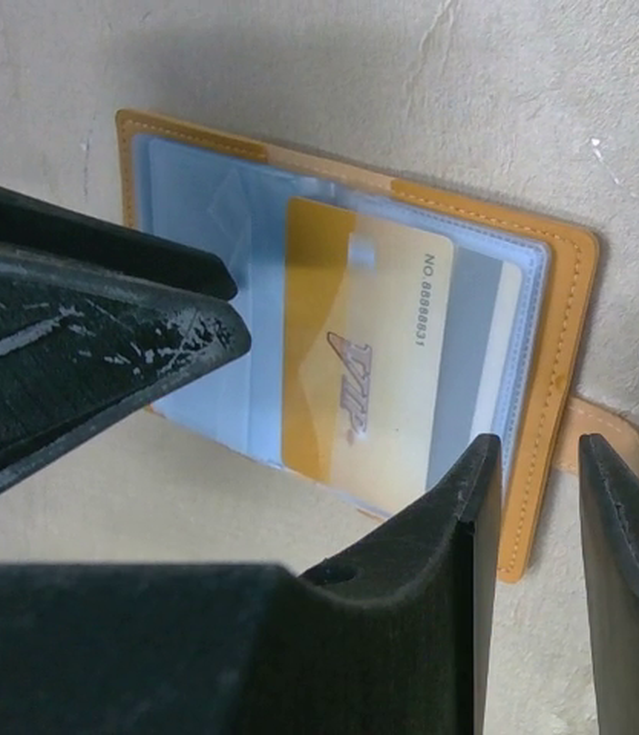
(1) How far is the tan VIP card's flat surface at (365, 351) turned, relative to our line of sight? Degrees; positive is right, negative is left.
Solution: -33
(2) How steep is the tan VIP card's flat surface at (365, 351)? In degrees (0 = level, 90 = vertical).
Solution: 6°.
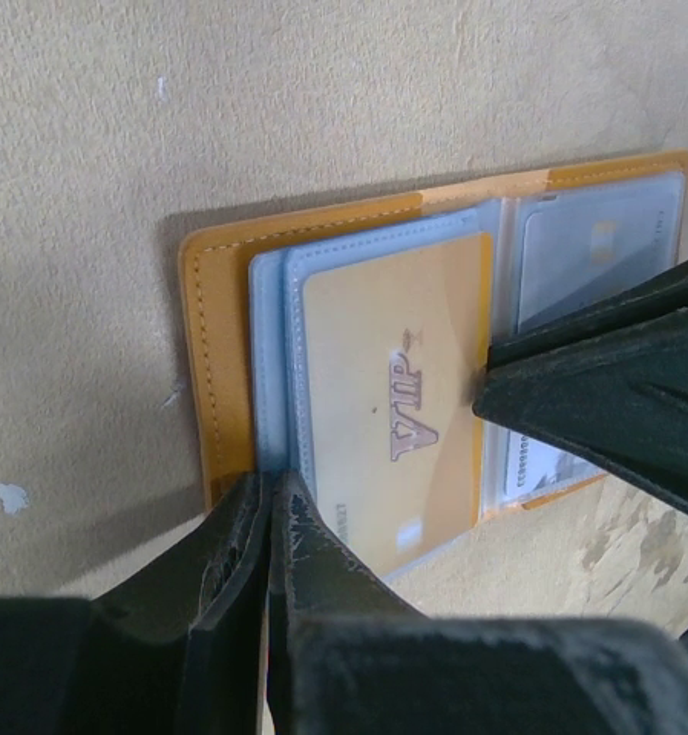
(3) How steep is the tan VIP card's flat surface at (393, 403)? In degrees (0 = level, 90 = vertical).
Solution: 2°.
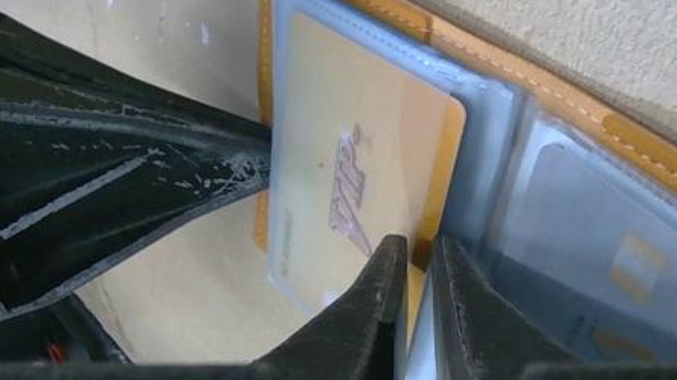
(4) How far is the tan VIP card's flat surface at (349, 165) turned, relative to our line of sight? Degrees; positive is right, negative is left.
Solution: -49
